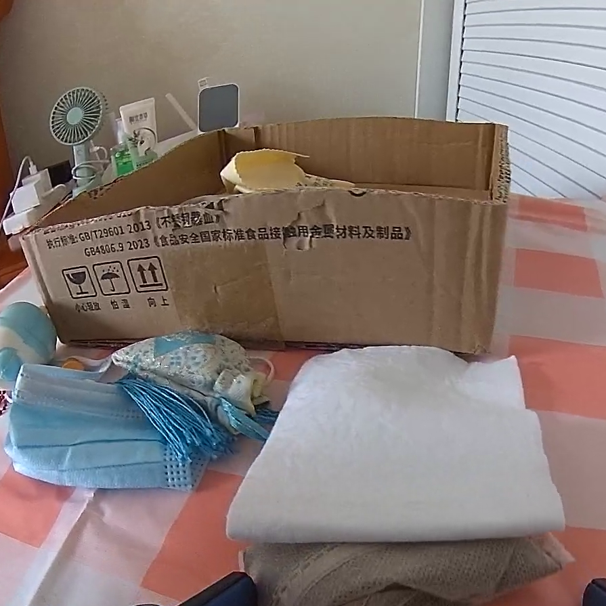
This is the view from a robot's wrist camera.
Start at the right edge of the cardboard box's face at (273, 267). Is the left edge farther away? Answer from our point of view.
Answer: Yes.
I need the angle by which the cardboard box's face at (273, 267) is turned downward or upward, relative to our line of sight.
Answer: 28° down.
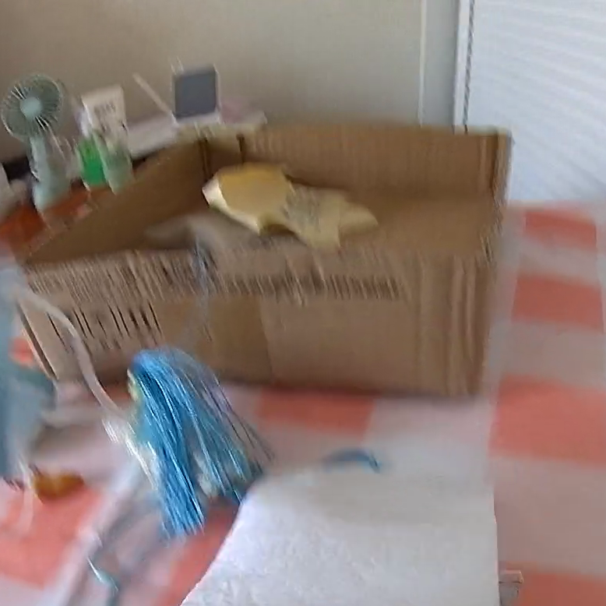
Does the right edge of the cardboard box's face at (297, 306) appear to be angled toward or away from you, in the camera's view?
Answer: Toward.
